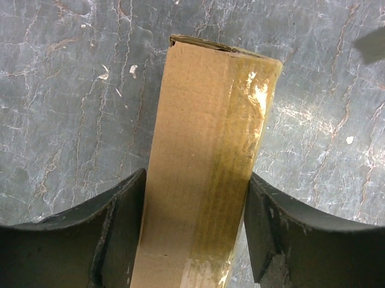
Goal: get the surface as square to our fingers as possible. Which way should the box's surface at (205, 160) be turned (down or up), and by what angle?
turn it 39° down

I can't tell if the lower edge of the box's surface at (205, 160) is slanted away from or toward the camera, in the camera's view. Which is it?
away

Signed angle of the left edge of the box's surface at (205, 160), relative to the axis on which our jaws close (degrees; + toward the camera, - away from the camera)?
0

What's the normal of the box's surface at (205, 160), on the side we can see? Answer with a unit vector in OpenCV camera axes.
(-0.02, 0.18, -0.98)

